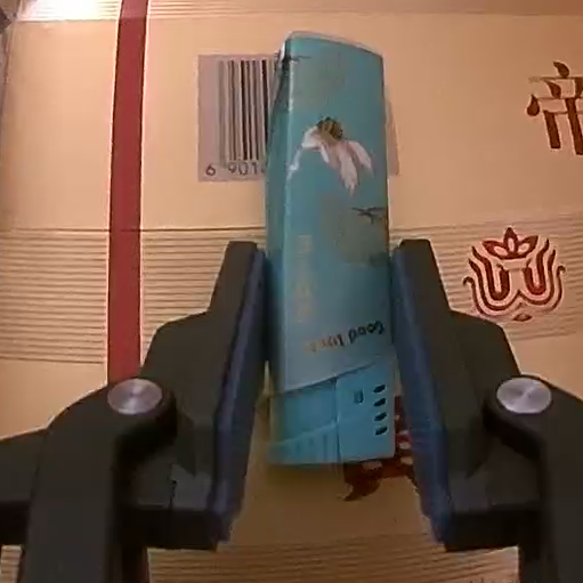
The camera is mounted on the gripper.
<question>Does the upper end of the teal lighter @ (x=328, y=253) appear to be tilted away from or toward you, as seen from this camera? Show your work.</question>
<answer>Ends: upper (x=324, y=33); lower (x=332, y=470)
Axis, lower to upper (right, down, forward): (0.00, -0.97, 0.23)
Result: away from me</answer>
